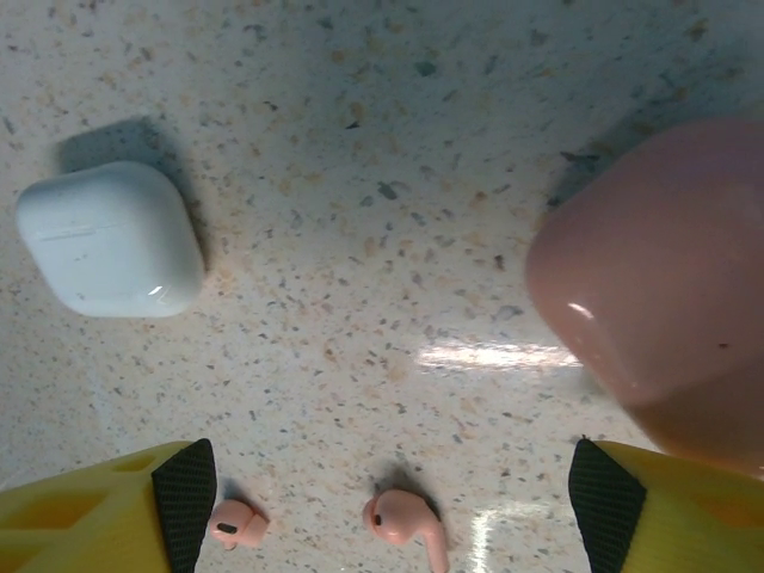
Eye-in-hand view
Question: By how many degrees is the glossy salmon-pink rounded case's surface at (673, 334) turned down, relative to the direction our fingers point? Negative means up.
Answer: 1

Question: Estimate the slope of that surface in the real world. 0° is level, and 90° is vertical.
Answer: 6 deg

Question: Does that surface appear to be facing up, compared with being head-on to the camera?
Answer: No

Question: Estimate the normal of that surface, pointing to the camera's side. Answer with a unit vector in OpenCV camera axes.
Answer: [-0.50, 0.40, -0.77]

